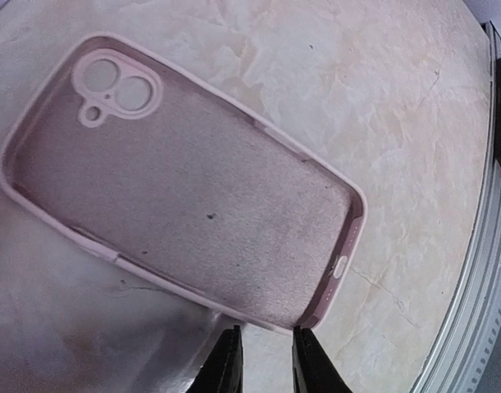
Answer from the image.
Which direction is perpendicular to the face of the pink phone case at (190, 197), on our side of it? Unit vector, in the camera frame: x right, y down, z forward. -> x=0.35, y=-0.10, z=-0.93
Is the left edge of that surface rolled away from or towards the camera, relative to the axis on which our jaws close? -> Towards.
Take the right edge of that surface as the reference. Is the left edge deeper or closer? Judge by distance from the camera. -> Closer.
